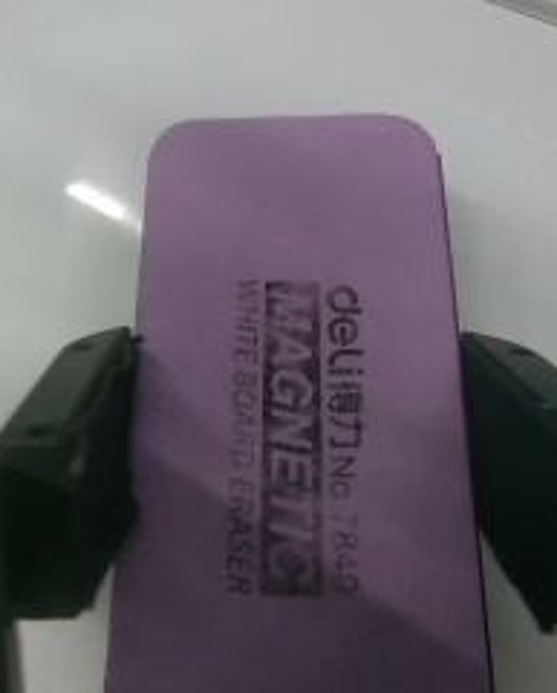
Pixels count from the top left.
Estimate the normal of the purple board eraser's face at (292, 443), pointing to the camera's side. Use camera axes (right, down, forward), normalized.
x=-0.01, y=-0.31, z=-0.95
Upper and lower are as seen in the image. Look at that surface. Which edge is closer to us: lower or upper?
lower
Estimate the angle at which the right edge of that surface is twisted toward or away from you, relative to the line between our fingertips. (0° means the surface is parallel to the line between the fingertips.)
5 degrees toward
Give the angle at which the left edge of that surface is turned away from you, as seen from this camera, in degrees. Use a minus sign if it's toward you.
-1
